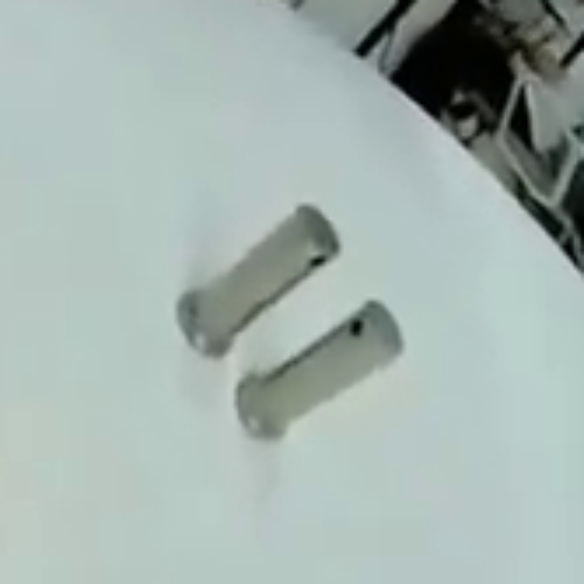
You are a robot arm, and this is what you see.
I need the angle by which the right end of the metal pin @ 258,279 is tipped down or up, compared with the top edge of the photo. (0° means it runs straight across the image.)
Up by 39 deg.

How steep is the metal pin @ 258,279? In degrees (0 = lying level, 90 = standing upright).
88 deg.

